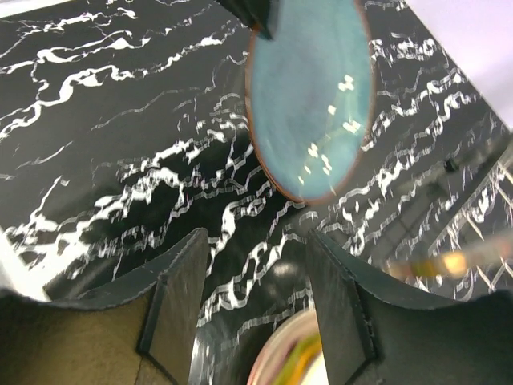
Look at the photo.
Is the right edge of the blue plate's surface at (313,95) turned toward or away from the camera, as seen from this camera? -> away from the camera
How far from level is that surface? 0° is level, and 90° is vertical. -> 30 degrees
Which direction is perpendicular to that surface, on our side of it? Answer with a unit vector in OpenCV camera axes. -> x=0.49, y=0.17, z=-0.85
